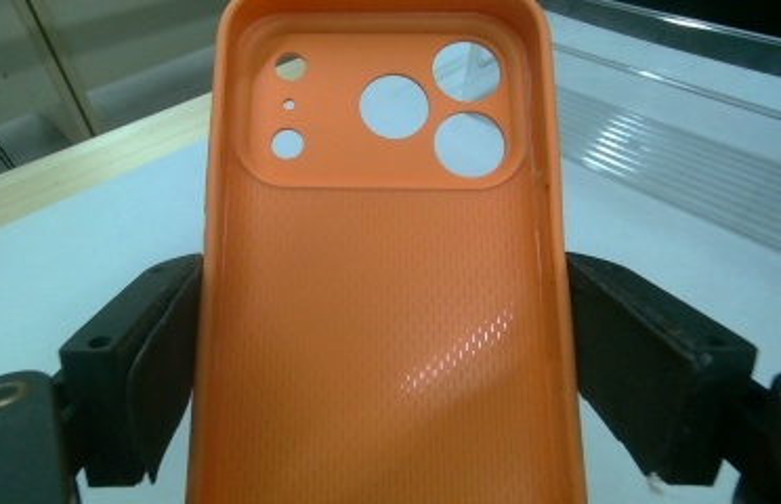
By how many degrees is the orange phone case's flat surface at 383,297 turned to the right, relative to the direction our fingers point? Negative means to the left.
-1

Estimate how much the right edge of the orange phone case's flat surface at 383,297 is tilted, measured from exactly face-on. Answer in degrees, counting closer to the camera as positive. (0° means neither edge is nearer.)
-5

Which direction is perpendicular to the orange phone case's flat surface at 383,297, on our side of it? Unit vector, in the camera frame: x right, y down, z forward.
x=0.10, y=-0.19, z=-0.98

